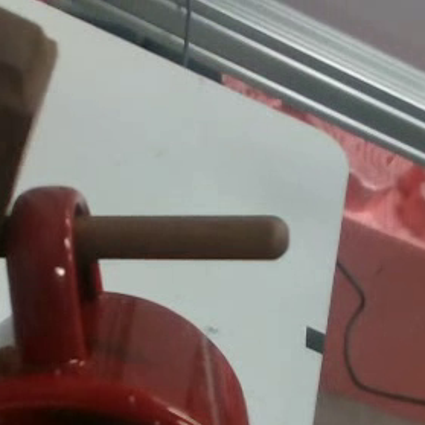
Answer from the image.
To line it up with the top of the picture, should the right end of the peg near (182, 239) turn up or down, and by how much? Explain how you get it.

Ends: right (289, 240); left (75, 238)
Result: 0°.

